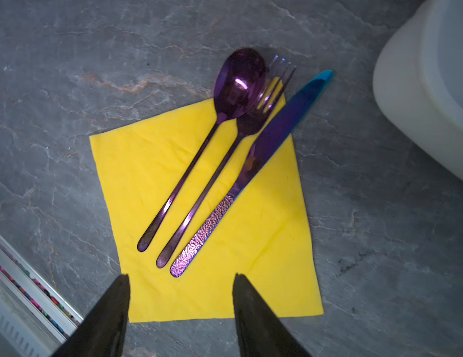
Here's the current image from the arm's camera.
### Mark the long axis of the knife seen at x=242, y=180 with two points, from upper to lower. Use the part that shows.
x=324, y=66 and x=172, y=276

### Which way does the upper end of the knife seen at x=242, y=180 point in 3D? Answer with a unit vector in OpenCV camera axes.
x=0.59, y=-0.80, z=-0.12

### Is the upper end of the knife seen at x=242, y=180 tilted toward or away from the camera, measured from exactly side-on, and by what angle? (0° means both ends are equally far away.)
8° toward the camera

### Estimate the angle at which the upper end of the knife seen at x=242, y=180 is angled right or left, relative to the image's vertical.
36° right

